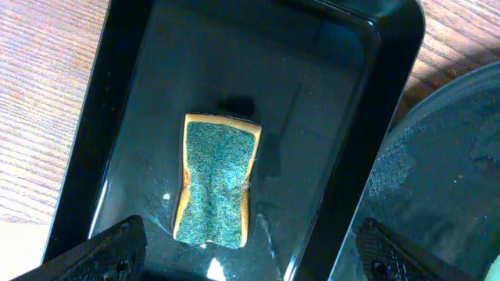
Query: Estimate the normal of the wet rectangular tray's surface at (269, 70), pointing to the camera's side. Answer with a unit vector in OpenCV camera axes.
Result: (0.06, 0.13, -0.99)
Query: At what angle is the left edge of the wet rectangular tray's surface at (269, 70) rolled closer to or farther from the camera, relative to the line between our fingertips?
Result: 4° closer to the camera
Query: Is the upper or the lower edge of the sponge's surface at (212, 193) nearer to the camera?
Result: The upper edge
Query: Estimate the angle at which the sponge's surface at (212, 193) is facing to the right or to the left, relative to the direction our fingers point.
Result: 5° to the right
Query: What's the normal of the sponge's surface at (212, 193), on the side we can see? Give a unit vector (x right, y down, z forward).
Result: (0.07, 0.19, -0.98)
